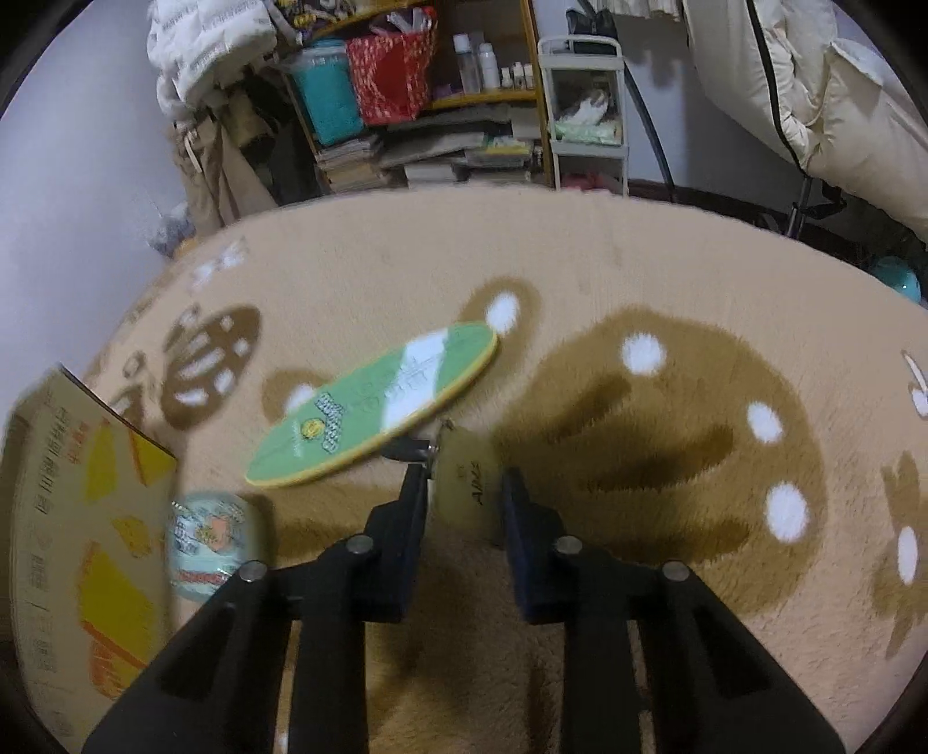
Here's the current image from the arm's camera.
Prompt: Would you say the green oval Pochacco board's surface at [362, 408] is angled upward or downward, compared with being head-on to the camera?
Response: upward

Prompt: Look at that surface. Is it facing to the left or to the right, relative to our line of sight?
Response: to the left

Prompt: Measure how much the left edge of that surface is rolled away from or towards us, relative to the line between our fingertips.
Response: away from us by 12°

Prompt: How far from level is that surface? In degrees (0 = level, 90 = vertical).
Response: 5°

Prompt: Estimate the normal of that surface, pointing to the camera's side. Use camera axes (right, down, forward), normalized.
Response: x=-0.20, y=-0.52, z=-0.83

